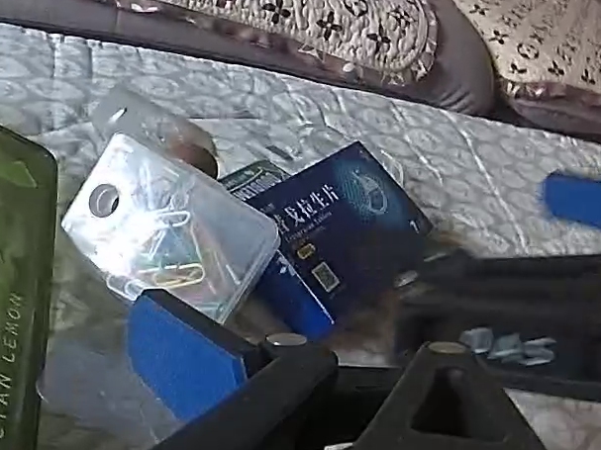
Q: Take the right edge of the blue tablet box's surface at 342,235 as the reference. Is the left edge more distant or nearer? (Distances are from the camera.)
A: nearer
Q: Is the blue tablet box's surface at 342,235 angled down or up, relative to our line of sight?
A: up
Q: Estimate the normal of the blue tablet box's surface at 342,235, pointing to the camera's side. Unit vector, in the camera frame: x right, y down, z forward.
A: x=0.59, y=-0.58, z=-0.56
